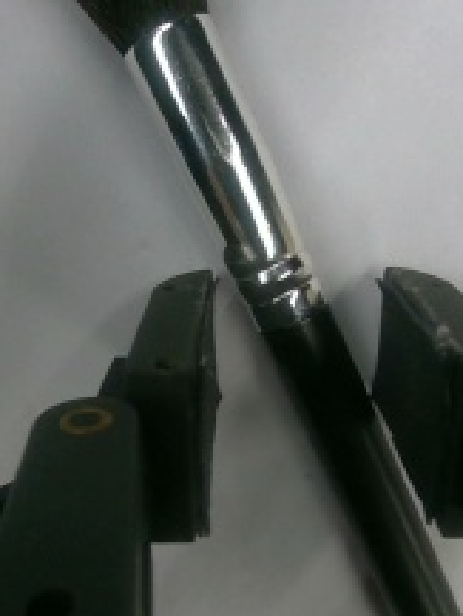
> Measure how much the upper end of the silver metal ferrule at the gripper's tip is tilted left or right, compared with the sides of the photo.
left by 25 deg
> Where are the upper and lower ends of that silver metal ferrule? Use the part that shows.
(161, 26) and (299, 321)
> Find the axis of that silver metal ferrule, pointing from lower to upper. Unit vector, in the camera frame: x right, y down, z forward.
[-0.44, -0.88, -0.18]
